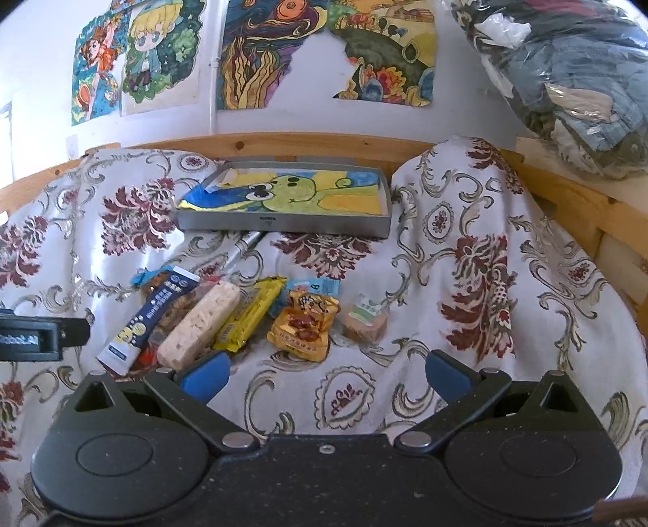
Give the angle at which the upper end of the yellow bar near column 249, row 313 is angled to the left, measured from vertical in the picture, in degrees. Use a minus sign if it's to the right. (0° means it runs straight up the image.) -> -37
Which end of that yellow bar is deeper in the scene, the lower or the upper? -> Upper.
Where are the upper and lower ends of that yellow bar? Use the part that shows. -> column 280, row 273 and column 218, row 354
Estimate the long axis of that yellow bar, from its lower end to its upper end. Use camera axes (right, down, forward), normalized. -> x=0.47, y=-0.67, z=0.57
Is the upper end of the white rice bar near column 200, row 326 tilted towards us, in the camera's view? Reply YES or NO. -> NO
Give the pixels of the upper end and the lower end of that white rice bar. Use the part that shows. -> column 236, row 284 and column 165, row 368
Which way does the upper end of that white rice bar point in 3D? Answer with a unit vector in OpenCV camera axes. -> x=0.36, y=-0.55, z=0.75
